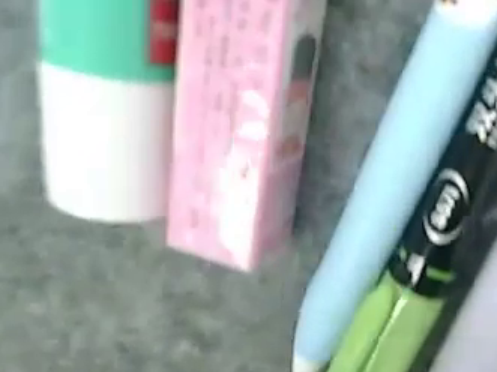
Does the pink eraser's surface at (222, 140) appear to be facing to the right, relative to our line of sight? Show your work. Normal (right, down, forward): (-0.32, 0.20, -0.93)
Result: No
